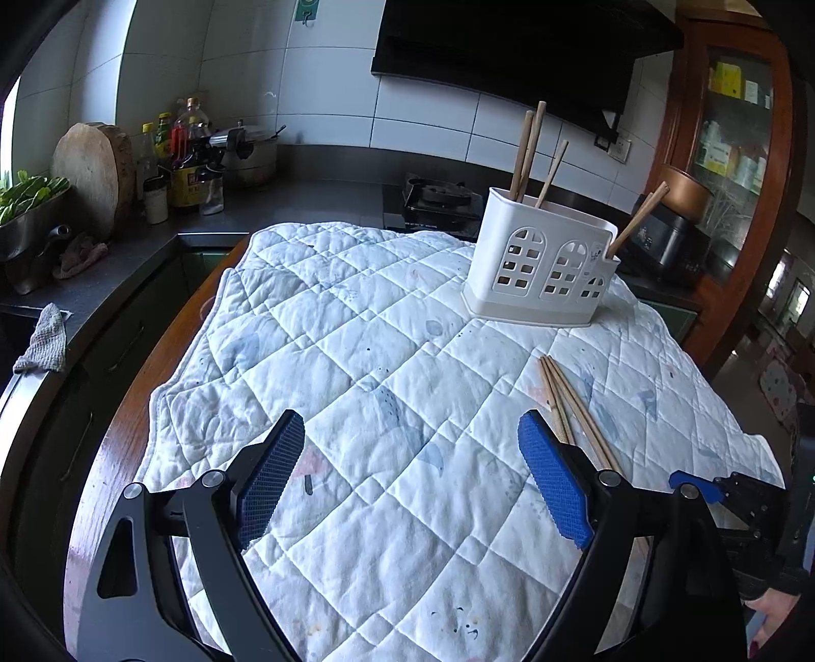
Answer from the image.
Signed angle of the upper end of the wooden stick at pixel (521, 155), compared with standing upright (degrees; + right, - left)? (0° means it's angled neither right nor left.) -3
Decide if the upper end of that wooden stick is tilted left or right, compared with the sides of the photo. right
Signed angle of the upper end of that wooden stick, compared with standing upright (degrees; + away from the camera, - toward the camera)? -25
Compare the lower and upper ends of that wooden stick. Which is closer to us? the upper end
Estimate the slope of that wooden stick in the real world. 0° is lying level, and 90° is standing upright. 65 deg
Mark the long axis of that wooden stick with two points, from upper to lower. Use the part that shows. (529, 110) and (511, 199)
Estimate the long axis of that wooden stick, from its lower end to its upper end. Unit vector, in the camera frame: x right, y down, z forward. (-0.04, -0.50, -0.87)
